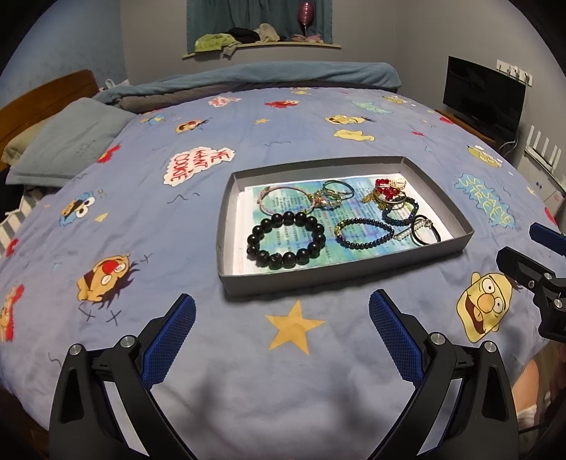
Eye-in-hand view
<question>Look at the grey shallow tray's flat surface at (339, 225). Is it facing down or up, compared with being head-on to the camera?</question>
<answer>Up.</answer>
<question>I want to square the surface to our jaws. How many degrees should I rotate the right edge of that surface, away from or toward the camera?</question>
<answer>Turn it away from the camera by 5 degrees.</answer>
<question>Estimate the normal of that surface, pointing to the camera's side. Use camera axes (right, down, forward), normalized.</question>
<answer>[-0.08, -0.71, -0.70]</answer>
